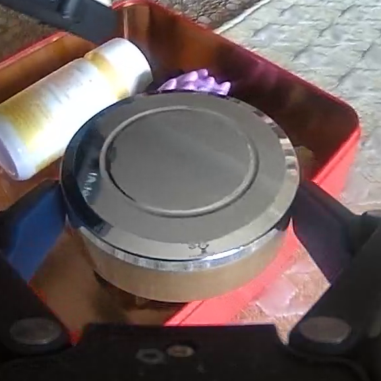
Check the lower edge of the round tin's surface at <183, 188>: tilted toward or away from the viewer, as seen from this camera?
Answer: toward
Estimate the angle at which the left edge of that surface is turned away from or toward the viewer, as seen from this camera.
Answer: toward by 1 degree
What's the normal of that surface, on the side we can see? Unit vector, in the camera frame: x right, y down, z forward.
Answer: (0.02, -0.56, -0.83)
